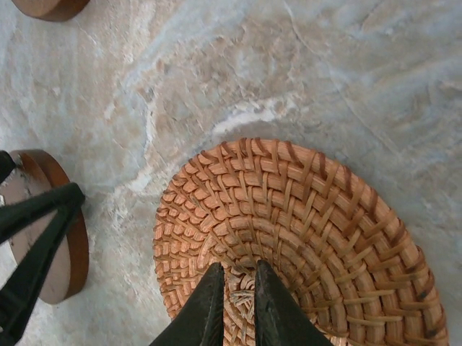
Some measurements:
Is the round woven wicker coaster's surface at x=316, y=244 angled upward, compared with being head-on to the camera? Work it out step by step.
Normal (right, down, forward): (-0.59, 0.13, -0.80)
Result: no
